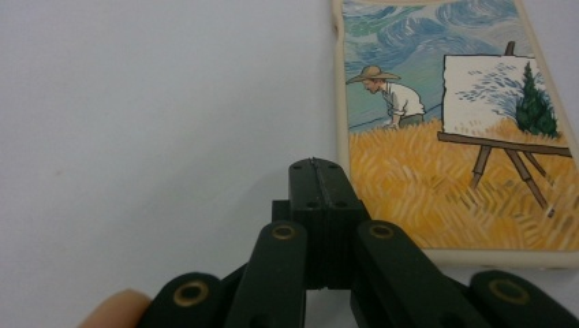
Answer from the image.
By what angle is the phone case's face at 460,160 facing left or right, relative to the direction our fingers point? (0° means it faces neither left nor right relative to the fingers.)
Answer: Left by 9 deg
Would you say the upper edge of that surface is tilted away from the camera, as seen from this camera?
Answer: Yes
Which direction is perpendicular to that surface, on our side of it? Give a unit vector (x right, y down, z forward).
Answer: x=-0.12, y=-0.39, z=-0.91
